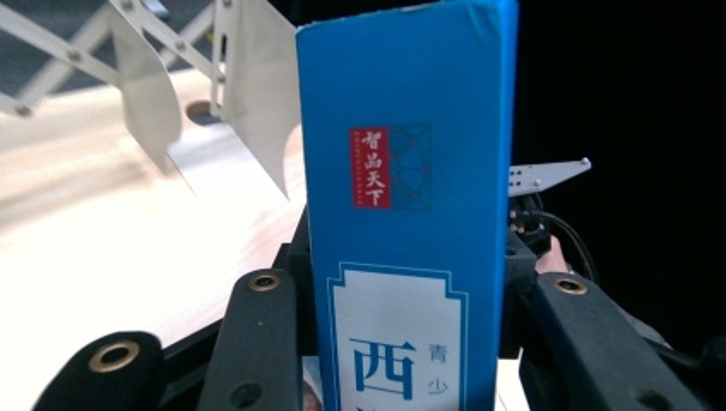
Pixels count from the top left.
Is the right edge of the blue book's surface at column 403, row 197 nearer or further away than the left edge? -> nearer
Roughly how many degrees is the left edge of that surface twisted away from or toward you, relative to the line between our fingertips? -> 15° away from me
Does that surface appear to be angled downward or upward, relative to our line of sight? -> downward
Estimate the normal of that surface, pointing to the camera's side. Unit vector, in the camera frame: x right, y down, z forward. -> x=-0.26, y=0.21, z=-0.94
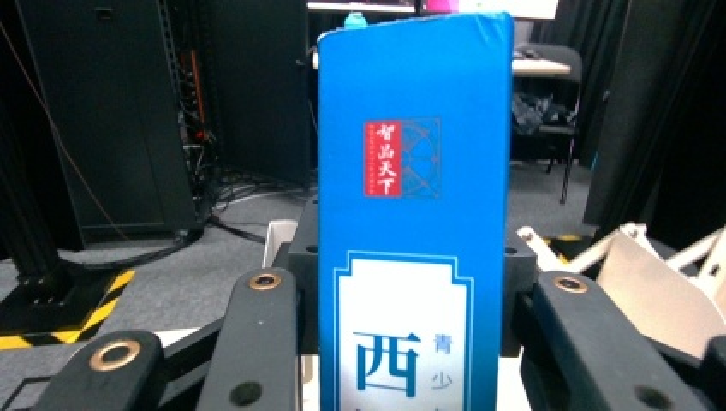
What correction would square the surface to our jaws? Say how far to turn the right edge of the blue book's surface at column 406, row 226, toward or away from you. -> turn it 12° away from me
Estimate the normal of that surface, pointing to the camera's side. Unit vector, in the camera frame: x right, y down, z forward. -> x=-0.21, y=0.12, z=-0.97
